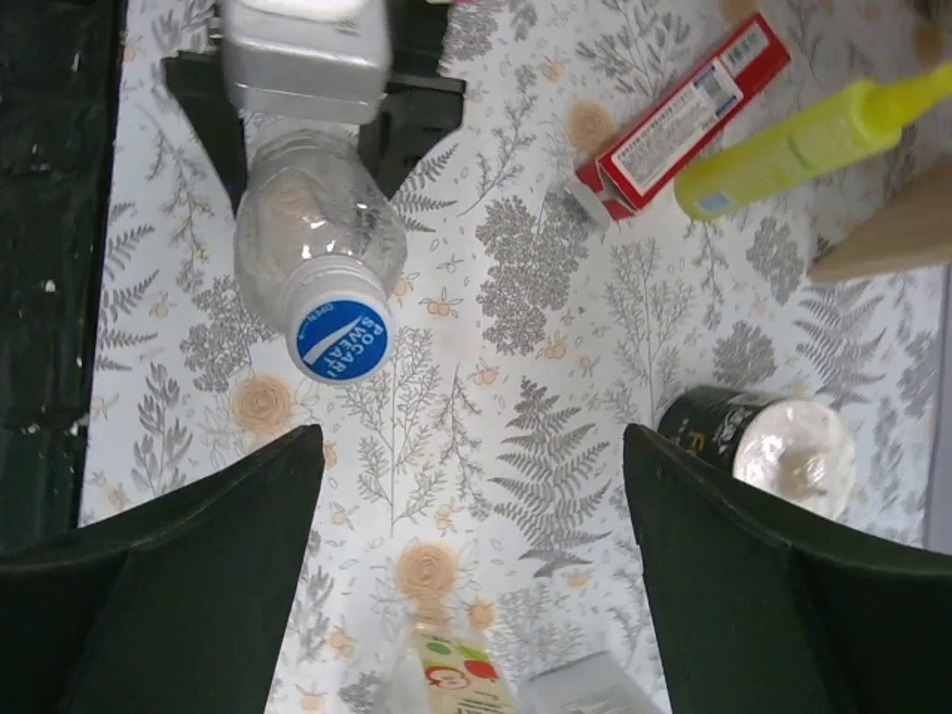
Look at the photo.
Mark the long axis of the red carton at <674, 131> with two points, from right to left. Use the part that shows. <777, 35> and <588, 211>
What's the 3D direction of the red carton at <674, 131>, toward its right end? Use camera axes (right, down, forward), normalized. [0.72, -0.68, 0.14]
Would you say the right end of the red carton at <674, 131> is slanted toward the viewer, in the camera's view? Nope.
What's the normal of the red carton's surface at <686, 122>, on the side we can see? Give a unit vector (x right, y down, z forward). [0.21, 0.01, -0.98]
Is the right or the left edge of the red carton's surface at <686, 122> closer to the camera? The left edge.
